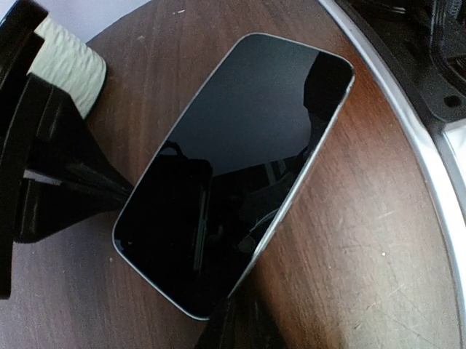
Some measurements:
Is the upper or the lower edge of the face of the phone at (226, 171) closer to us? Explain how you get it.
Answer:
Normal (right, down, forward): (-0.33, -0.31, -0.89)
Result: The lower edge.
